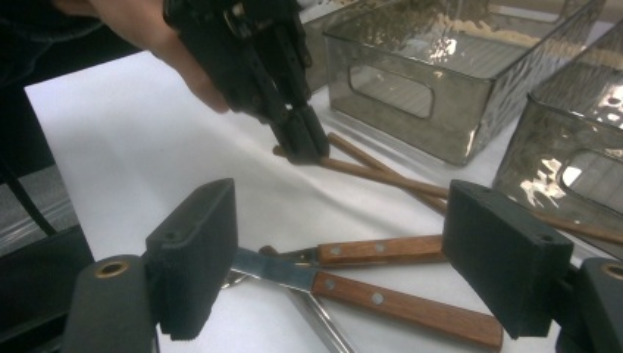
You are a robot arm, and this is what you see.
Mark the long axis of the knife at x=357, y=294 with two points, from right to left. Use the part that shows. x=502, y=335 and x=234, y=259
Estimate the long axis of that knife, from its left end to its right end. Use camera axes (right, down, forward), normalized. (0.94, 0.17, -0.30)
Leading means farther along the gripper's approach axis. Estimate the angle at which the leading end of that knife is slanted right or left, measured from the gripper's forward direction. 70 degrees left
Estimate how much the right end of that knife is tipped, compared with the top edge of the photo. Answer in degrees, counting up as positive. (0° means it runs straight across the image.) -16
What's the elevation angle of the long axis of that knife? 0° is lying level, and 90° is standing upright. 0 degrees
